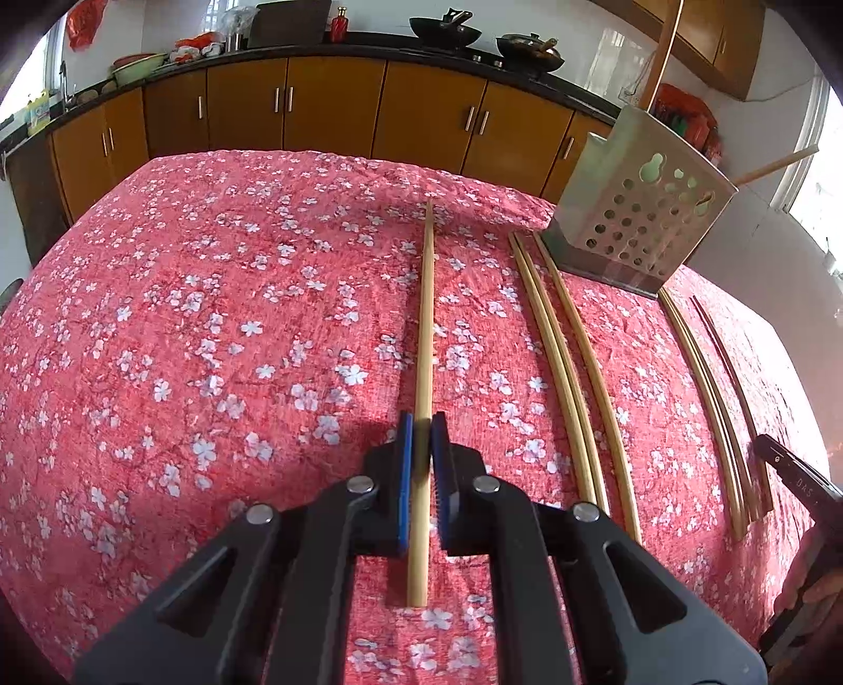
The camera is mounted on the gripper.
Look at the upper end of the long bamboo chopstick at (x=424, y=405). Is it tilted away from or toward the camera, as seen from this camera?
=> away from the camera
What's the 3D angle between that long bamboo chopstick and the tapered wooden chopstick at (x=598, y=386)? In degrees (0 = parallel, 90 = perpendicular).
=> 3°
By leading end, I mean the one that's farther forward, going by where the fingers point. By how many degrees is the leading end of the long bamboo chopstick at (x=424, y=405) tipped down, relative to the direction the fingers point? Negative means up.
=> -35
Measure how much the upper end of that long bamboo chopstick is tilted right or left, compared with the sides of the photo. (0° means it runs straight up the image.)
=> 2° right
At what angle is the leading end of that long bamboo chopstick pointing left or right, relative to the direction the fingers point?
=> 2° right
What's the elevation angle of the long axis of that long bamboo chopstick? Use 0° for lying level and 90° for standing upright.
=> 1°
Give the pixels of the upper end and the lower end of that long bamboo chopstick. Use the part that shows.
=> (x=429, y=200) and (x=417, y=606)
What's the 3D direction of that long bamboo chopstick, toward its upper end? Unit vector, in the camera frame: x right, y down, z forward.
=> (0.03, -0.76, 0.64)
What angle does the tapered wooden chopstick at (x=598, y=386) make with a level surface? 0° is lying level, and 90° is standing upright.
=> 0°
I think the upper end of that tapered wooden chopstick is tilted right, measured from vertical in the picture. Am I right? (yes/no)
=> no
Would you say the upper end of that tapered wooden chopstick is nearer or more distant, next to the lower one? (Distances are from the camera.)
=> more distant
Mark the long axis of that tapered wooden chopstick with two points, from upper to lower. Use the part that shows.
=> (x=535, y=233) and (x=635, y=545)
